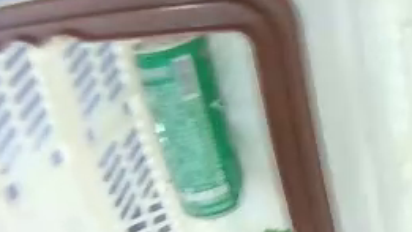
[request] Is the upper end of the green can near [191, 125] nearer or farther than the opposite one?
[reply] Nearer.
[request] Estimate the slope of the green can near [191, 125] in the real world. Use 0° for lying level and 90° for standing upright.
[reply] 0°.
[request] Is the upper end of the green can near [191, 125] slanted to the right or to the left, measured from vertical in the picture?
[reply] Left.
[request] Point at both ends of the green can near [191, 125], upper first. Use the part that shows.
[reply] [168, 34] and [219, 215]
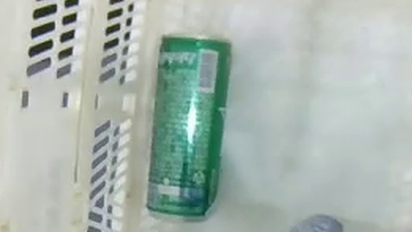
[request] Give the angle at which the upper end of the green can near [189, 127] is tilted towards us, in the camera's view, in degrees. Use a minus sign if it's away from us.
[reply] 3
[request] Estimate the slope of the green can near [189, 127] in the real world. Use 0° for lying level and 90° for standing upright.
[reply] 0°.
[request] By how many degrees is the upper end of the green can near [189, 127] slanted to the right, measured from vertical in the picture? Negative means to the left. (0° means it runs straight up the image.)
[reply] 4
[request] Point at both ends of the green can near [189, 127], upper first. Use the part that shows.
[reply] [195, 36] and [183, 218]
